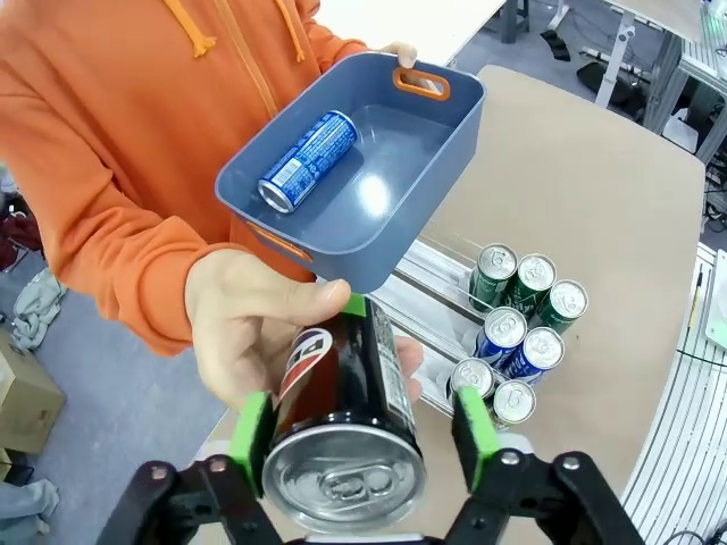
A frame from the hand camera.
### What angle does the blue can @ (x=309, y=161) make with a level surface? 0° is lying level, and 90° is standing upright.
1°.

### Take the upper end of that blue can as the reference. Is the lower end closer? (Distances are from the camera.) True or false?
True.

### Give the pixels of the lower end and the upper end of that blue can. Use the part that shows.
(x=269, y=204) and (x=350, y=119)

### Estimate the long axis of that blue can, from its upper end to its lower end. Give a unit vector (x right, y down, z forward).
[-0.56, 0.76, -0.32]

